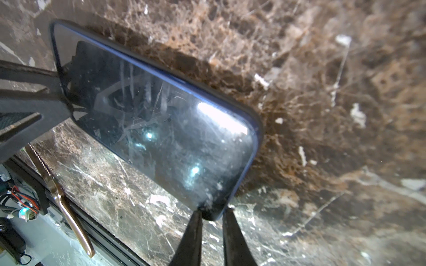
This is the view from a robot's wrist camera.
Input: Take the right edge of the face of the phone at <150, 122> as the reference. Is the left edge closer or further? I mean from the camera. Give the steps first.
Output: Normal (right, down, forward): (-0.40, 0.36, -0.84)
Result: Further.
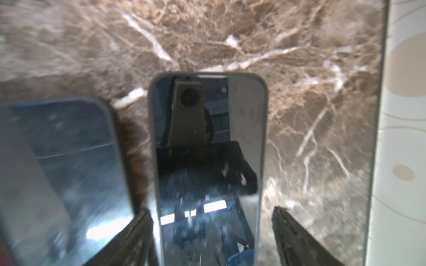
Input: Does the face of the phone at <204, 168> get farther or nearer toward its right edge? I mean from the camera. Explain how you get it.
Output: Normal (right, down, forward): (0.18, 0.19, -0.96)
Result: Farther.
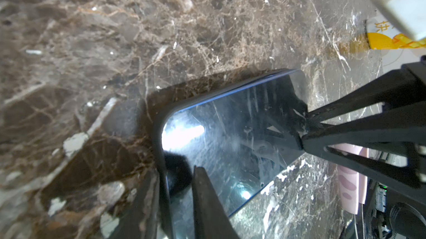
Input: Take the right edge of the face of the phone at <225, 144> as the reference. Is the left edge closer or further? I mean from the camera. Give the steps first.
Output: Normal (right, down, forward): (0.69, 0.17, -0.70)
Result: Closer.
